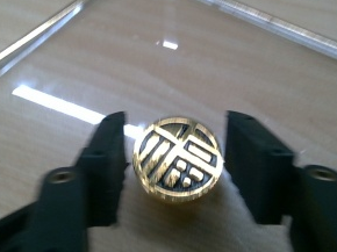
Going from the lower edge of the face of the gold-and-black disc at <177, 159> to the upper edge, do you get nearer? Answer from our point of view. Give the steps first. Normal (right, down, forward): (0.03, -0.44, -0.90)
Result: No
